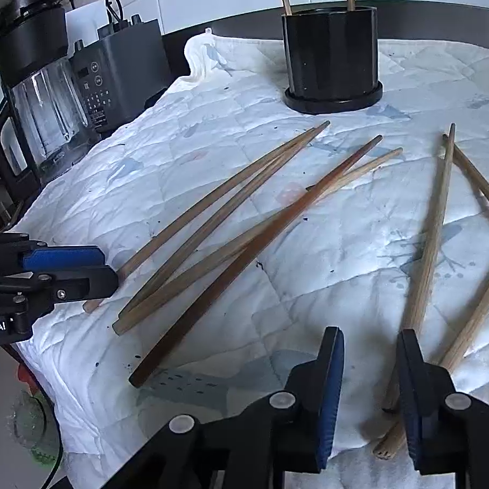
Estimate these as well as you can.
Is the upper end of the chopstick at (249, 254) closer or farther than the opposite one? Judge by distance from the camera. farther
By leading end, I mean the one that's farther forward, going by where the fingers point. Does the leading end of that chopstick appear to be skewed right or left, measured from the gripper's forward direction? right
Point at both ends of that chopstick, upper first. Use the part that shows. (380, 134) and (132, 384)
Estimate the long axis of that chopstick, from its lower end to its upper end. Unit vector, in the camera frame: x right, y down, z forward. x=0.67, y=-0.63, z=0.39
